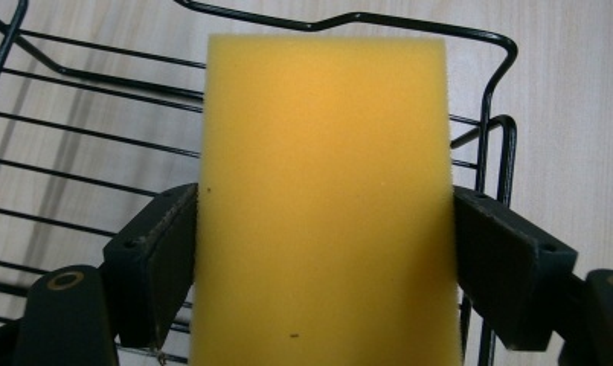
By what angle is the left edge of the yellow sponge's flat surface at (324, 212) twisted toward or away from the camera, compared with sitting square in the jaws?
1 degree toward.
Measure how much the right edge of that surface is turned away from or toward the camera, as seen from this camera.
7 degrees away.
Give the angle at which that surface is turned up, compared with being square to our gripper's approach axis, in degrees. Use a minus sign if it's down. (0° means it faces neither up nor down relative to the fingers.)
23
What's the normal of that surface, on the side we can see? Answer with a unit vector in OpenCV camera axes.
[0.07, -0.09, -0.99]
